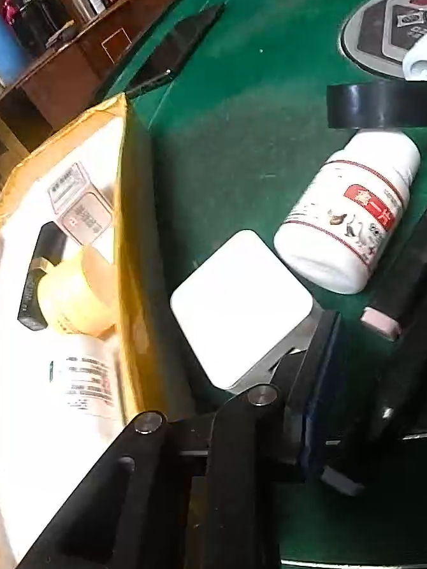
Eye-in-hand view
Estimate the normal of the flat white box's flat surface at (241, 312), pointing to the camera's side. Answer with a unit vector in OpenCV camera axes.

x=-0.53, y=-0.44, z=-0.73

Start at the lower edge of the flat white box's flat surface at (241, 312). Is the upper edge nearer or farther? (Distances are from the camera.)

farther

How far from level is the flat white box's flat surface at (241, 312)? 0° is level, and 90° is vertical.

1°

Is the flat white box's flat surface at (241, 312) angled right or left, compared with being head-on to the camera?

left

